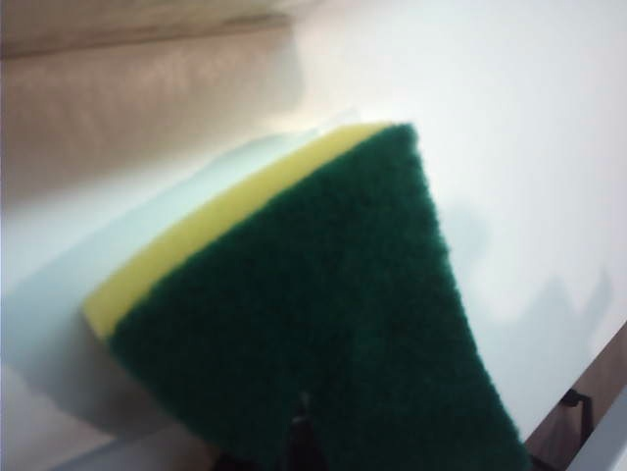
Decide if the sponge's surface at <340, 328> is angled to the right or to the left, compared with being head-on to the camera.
Right.
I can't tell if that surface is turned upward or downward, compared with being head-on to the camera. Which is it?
Down.
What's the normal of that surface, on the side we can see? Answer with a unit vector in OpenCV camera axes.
(0.49, 0.08, -0.87)
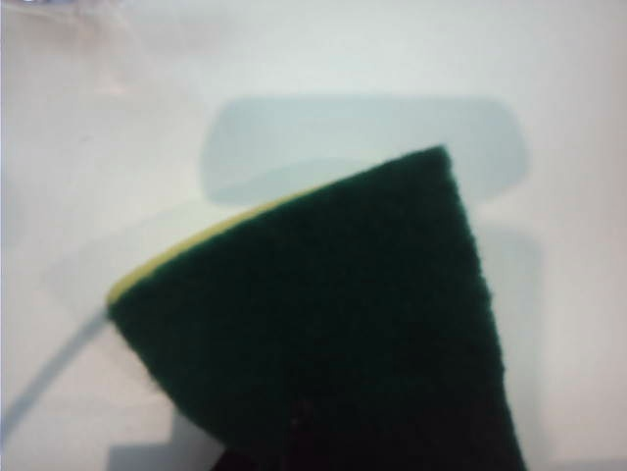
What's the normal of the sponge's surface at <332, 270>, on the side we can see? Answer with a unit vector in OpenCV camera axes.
(0.07, -0.04, -1.00)
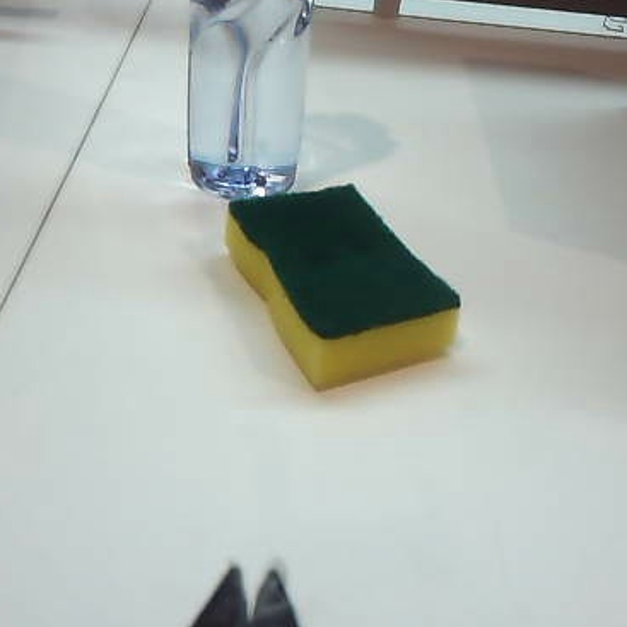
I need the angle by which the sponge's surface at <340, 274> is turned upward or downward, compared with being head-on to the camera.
Up by 53°.
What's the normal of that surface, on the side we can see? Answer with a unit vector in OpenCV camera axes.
(0.10, -0.76, -0.64)
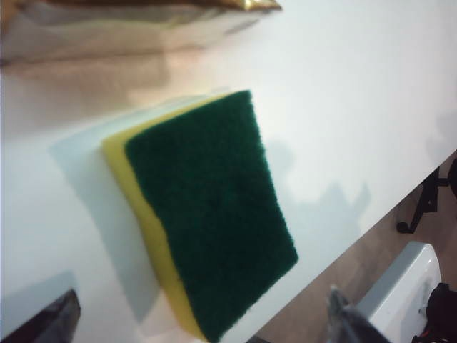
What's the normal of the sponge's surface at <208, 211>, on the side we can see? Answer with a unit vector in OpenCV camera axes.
(0.62, 0.04, -0.78)
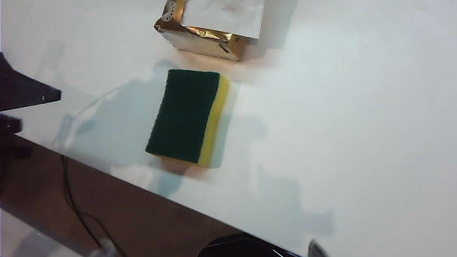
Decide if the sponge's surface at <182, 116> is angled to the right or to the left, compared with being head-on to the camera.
Left.
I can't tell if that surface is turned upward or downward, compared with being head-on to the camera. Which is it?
Up.
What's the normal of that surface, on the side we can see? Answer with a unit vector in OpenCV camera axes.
(-0.43, -0.24, -0.87)
